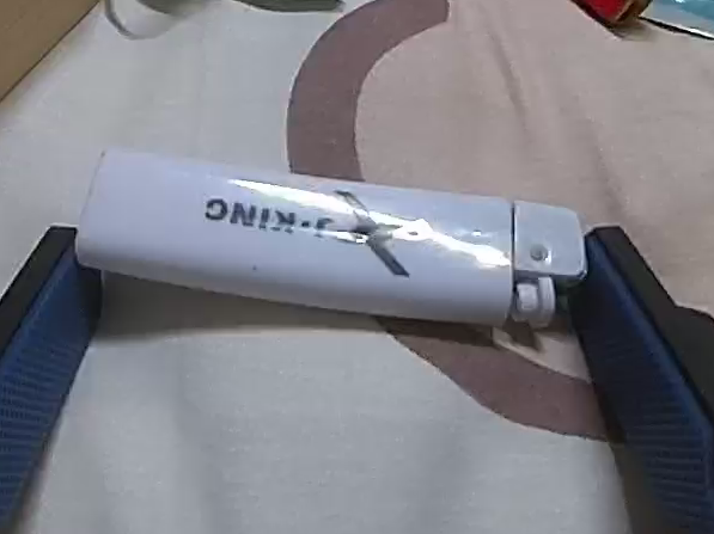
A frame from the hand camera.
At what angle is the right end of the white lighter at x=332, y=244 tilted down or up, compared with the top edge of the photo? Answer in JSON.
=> {"direction": "down", "degrees": 8}
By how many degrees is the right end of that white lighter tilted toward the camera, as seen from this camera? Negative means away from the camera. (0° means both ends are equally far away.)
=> -1
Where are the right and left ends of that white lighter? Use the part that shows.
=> x=584, y=272 and x=83, y=200
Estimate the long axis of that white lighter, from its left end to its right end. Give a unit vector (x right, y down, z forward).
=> x=0.99, y=0.14, z=0.06
